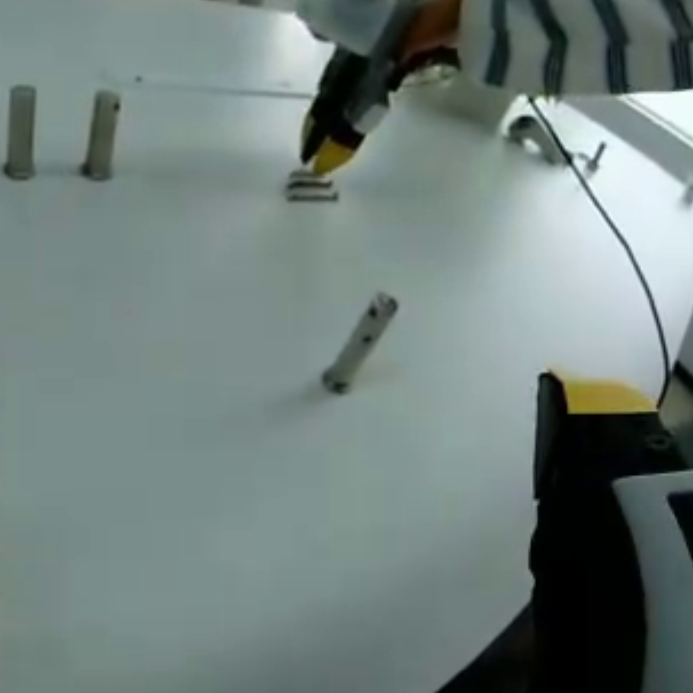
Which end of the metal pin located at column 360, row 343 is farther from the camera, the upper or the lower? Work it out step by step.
Ends: upper column 389, row 296; lower column 329, row 390
Axis, lower to upper (right, down, forward): x=0.39, y=-0.66, z=-0.64
Result: lower

